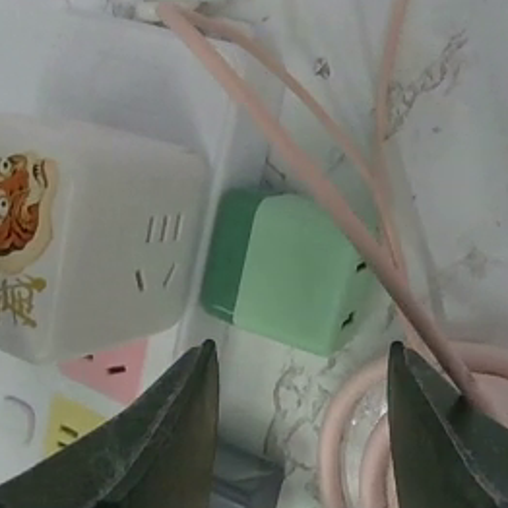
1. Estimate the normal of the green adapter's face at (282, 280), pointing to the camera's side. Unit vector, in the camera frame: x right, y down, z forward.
(-0.40, 0.09, -0.91)
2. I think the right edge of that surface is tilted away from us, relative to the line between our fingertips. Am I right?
no
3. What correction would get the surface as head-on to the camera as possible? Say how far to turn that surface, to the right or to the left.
turn it 22° to the right
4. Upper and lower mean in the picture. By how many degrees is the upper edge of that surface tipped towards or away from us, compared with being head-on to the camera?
7° towards us
